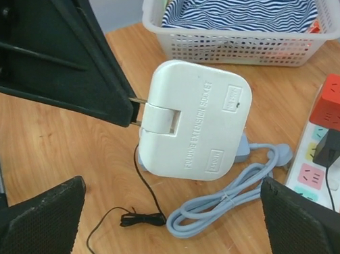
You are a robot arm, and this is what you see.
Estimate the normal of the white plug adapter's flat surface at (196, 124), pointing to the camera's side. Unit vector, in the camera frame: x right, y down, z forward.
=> x=0.09, y=0.27, z=-0.96
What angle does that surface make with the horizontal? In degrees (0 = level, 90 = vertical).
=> 52 degrees
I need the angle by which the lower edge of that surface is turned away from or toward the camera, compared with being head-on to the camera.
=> 15 degrees away
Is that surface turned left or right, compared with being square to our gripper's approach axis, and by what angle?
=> 9 degrees right
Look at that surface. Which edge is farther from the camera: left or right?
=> Right
